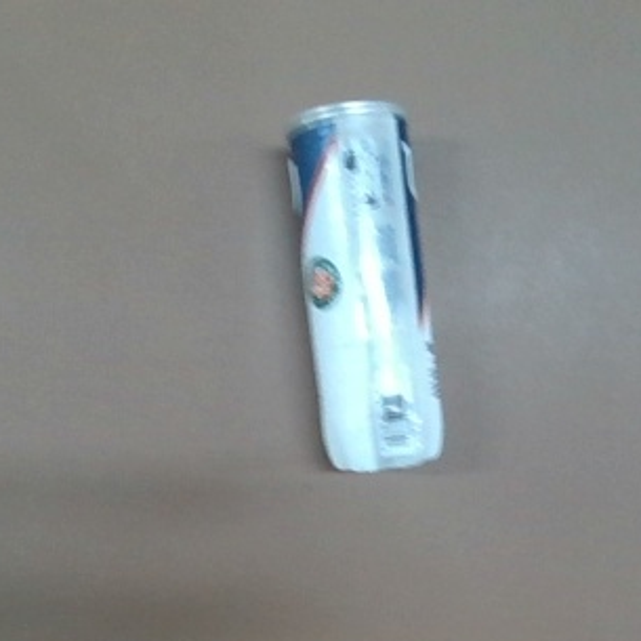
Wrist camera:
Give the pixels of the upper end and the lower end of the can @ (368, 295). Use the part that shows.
(342, 102) and (390, 469)
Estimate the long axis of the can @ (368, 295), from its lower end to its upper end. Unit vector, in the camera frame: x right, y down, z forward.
x=-0.14, y=-0.99, z=0.03
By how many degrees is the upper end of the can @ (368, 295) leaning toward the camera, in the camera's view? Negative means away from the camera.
-3
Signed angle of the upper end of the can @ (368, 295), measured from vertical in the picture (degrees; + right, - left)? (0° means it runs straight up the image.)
-8
